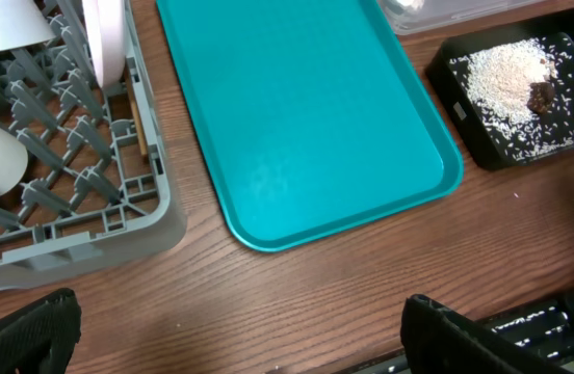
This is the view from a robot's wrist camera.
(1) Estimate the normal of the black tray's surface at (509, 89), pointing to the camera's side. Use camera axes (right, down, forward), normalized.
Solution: x=0.21, y=-0.29, z=-0.93
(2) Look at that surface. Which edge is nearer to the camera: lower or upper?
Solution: the lower edge
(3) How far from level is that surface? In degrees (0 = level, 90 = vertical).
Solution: 1°
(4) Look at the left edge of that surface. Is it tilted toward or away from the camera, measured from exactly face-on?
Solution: toward the camera
